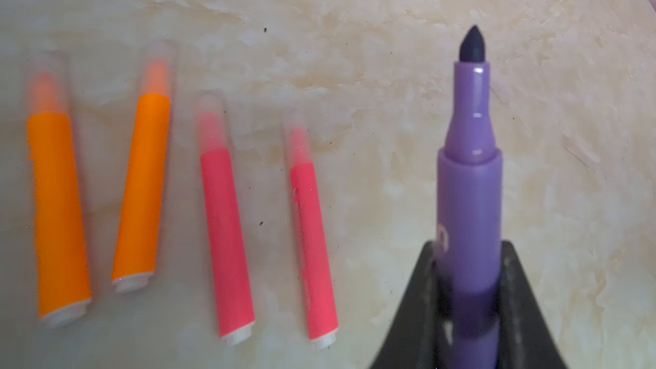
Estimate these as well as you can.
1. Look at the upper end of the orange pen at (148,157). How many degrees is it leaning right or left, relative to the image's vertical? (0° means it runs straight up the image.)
7° right
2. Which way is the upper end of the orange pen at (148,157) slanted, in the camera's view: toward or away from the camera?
away
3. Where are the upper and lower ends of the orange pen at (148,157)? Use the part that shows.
(161,40) and (132,290)
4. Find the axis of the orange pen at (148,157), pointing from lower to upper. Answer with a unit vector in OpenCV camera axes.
[-0.17, -0.94, 0.29]
